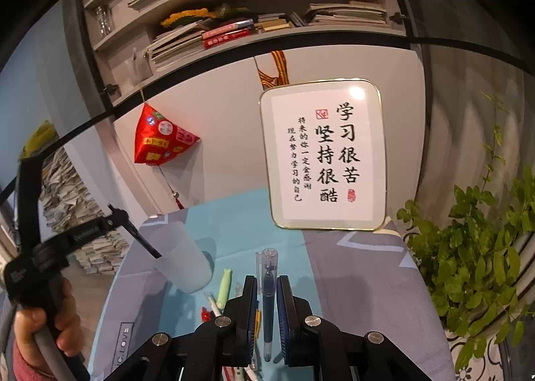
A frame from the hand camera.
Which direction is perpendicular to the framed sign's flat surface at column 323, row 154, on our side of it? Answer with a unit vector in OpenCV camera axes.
(-0.35, 0.18, -0.92)
